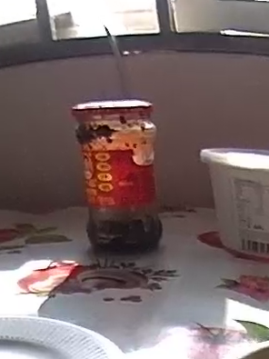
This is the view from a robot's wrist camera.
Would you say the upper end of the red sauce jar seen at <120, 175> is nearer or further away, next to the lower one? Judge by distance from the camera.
nearer
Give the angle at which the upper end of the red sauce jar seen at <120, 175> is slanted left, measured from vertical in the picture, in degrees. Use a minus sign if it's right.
5
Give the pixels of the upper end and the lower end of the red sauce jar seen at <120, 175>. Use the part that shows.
<113, 100> and <125, 252>
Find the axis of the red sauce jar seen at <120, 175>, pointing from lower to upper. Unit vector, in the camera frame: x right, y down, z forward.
(-0.04, -0.99, -0.15)
